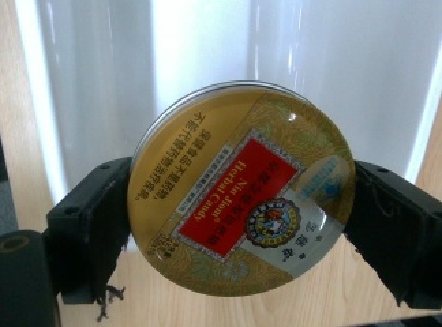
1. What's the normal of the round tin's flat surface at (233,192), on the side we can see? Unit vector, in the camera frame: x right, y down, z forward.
x=0.11, y=0.31, z=-0.95
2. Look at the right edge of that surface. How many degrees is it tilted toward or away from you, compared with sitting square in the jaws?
Away by 4 degrees.
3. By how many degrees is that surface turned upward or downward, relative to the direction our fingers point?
0 degrees.
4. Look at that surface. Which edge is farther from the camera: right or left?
Right.
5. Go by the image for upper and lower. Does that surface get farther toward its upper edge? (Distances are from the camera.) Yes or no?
No.
